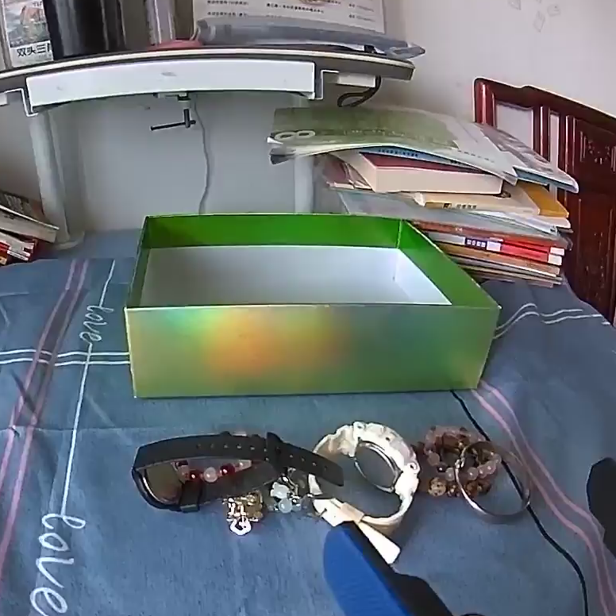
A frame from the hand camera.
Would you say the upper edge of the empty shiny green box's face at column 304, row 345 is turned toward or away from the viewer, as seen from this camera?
toward
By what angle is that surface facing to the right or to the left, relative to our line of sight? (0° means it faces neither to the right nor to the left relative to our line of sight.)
13° right
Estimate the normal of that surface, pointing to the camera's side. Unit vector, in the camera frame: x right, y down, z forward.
x=0.21, y=0.46, z=-0.86
